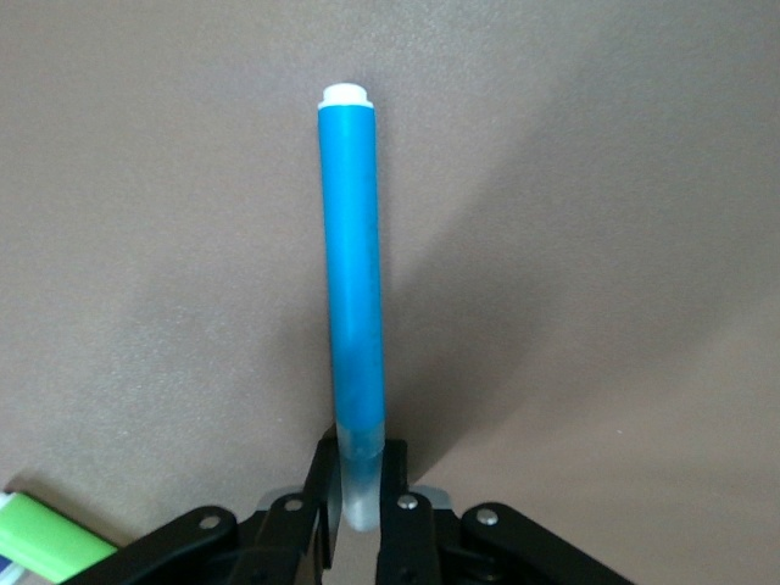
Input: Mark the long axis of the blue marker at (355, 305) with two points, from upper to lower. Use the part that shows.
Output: (346, 83) and (364, 530)
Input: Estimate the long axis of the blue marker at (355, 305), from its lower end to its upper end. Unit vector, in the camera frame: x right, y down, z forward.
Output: (-0.02, -0.97, -0.23)
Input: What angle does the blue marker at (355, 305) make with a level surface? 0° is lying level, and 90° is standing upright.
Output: 1 deg
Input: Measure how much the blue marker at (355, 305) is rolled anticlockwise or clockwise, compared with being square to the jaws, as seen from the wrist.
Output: anticlockwise by 1 deg
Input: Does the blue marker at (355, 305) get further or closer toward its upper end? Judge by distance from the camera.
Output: closer
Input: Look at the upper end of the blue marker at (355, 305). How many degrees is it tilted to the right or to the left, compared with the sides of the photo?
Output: left by 2 deg
